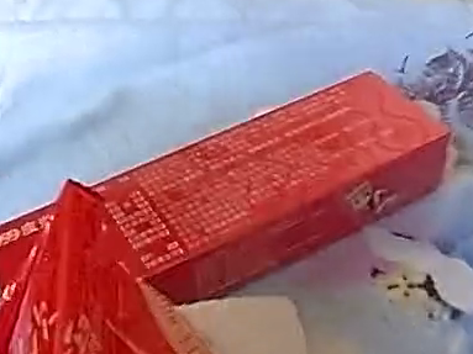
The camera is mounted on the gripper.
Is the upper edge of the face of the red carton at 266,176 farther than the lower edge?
Yes.
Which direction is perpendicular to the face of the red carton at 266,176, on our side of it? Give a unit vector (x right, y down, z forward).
[-0.05, -0.73, -0.68]
